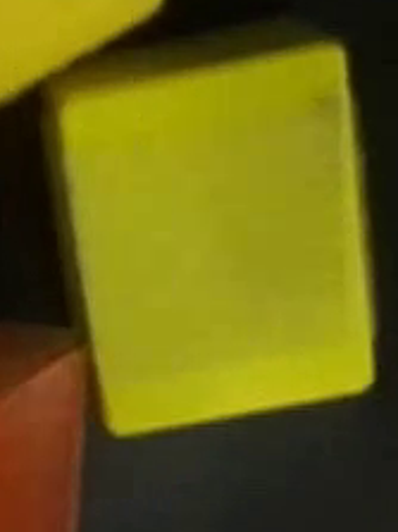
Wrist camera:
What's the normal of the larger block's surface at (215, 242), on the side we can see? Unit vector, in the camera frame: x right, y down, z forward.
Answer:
(0.15, 0.33, -0.93)
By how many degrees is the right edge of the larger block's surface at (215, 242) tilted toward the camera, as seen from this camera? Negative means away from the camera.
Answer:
-9
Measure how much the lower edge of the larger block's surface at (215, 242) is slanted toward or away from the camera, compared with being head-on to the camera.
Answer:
Away from the camera by 19°.
